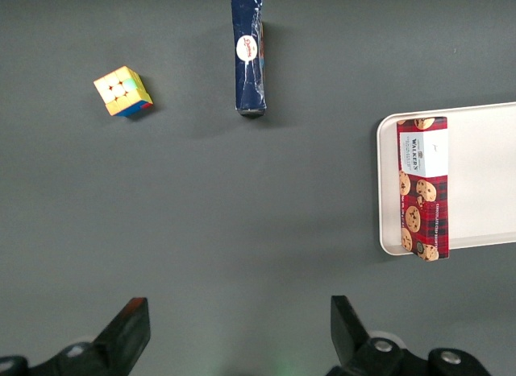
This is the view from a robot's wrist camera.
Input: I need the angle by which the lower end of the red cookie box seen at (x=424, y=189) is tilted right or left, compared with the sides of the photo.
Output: 1° right
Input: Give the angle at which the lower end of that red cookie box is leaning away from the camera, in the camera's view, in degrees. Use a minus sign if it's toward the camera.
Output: 14
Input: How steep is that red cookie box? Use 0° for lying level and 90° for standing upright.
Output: 1°
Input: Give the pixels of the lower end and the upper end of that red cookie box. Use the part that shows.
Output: (x=425, y=260) and (x=423, y=117)
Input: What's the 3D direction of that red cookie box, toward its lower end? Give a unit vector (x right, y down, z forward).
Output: (0.13, 0.97, 0.19)
